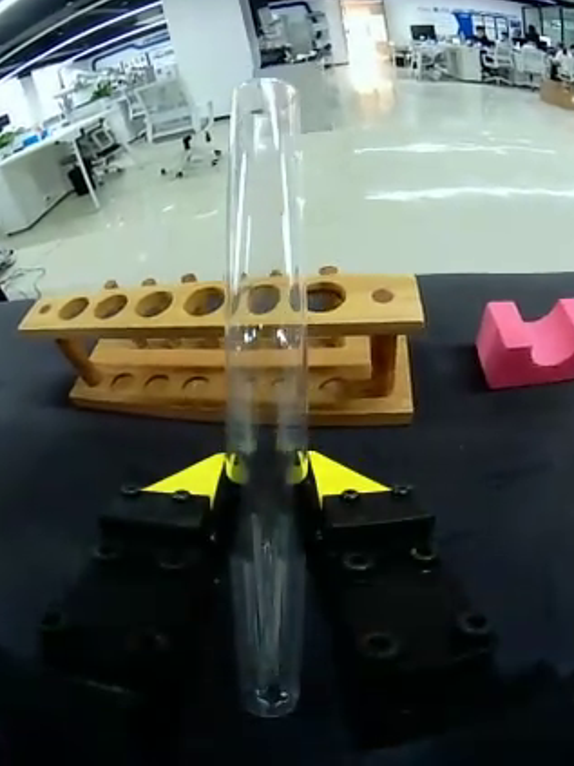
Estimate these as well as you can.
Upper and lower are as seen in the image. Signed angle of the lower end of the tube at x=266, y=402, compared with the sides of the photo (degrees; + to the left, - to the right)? -1
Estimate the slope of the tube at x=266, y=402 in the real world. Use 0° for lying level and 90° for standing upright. 39 deg
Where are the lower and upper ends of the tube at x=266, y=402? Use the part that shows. x=272, y=716 and x=266, y=80
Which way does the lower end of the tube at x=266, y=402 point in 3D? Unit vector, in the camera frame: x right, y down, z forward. [0.01, 1.00, 0.01]
